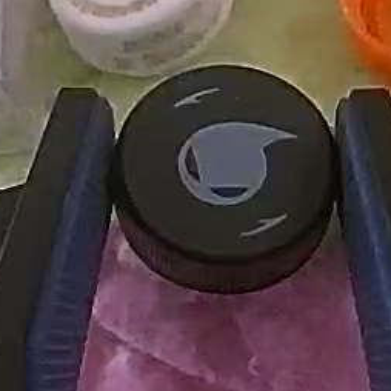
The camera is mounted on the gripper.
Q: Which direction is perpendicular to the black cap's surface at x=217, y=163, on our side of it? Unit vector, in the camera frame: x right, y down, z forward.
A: [-0.04, -0.25, -0.97]
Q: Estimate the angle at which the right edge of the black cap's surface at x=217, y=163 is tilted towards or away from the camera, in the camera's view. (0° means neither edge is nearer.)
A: 1 deg towards
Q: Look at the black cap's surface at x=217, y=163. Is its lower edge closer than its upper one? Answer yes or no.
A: yes
